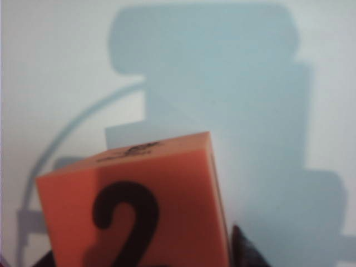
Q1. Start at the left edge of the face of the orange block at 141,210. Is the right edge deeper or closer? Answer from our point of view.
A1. Closer.

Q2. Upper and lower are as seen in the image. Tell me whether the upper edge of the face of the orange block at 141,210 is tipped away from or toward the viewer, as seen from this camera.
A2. Toward.

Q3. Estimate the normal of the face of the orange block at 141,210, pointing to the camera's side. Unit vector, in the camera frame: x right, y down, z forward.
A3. (-0.09, 0.12, -0.99)

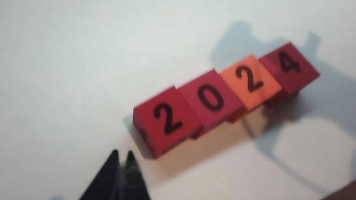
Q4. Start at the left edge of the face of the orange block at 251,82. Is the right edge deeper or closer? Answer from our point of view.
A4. Deeper.

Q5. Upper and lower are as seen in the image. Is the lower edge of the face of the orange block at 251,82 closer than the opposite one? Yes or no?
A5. Yes.

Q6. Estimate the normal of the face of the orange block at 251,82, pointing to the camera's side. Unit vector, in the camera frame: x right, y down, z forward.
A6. (0.15, -0.37, -0.92)

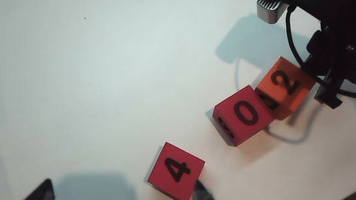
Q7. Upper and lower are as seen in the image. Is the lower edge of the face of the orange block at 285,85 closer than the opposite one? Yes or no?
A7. Yes.

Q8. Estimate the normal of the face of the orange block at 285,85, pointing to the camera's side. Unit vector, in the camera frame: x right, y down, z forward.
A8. (-0.07, -0.27, -0.96)

